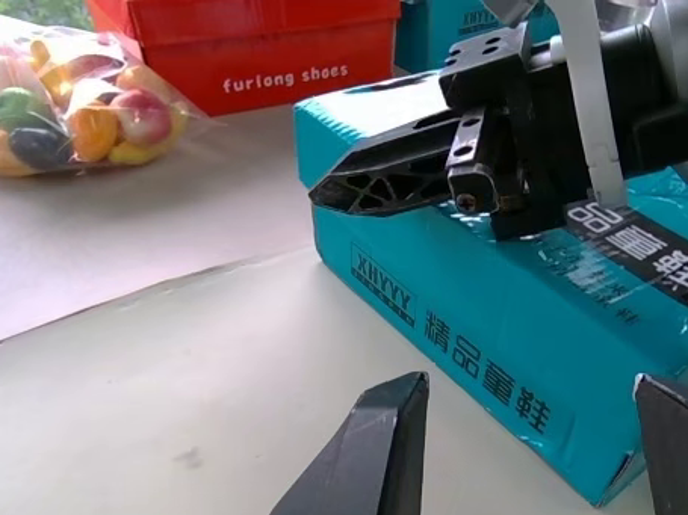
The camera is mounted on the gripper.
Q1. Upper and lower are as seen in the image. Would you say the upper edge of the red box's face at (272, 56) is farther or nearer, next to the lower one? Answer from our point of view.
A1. nearer

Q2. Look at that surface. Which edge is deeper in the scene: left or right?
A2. the right edge

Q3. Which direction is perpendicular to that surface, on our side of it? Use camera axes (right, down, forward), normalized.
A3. (0.46, 0.55, -0.70)

